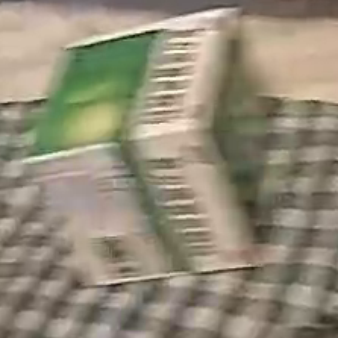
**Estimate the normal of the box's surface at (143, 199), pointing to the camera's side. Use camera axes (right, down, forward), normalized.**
x=-0.17, y=0.62, z=-0.76

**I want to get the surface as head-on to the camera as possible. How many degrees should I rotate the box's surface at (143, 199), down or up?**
turn it up by 41°

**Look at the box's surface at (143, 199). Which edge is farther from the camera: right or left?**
left

